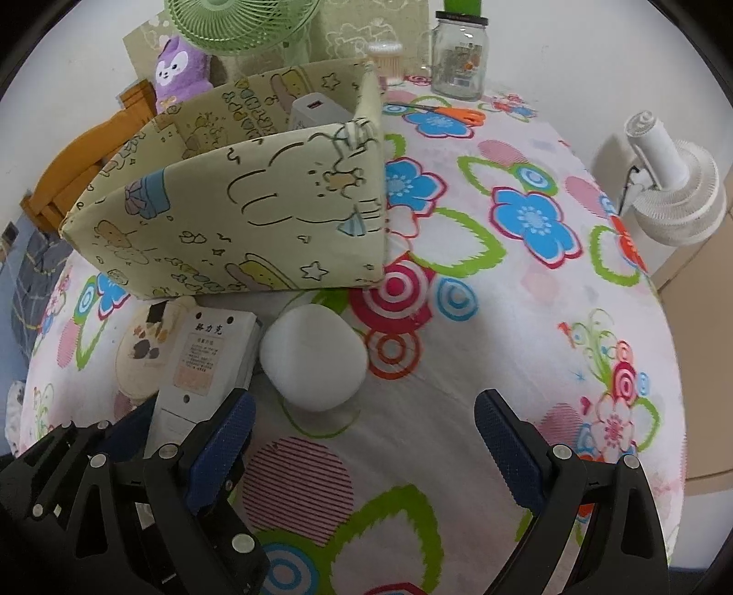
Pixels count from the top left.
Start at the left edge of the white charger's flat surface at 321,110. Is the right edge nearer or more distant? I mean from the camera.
More distant
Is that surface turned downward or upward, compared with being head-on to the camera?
Up
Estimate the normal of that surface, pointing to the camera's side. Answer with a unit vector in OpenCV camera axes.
[0.28, -0.23, -0.93]
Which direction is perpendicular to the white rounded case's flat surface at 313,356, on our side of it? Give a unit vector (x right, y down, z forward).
[-0.07, -0.45, -0.89]
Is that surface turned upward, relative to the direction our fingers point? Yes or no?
Yes
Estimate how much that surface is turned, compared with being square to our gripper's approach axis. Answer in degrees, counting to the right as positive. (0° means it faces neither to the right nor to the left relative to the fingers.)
-6
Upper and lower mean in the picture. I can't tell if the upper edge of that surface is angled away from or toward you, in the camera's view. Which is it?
Away
